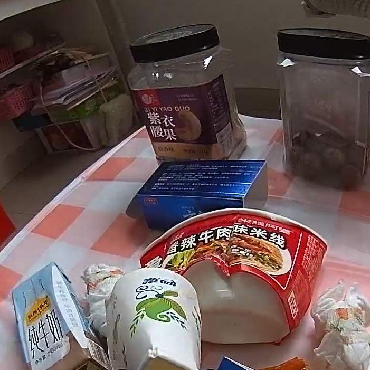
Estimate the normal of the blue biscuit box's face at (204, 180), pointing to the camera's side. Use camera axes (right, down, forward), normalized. [-0.32, -0.78, -0.54]
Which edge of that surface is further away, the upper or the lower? the upper edge
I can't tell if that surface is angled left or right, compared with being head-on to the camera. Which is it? left
